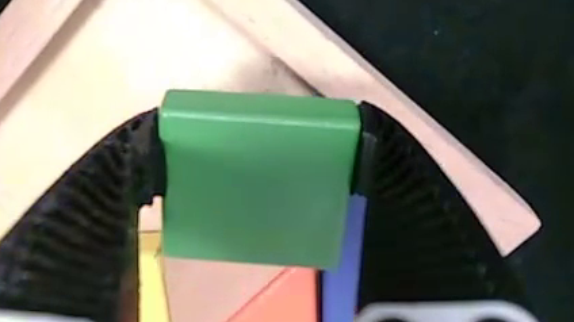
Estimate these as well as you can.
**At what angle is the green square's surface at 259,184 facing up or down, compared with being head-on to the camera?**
down by 35 degrees

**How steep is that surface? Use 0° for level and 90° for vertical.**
6 degrees

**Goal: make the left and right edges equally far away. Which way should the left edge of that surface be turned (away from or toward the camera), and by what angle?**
turn it toward the camera by 3 degrees

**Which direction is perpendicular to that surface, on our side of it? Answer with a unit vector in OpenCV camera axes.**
x=0.00, y=0.54, z=-0.84

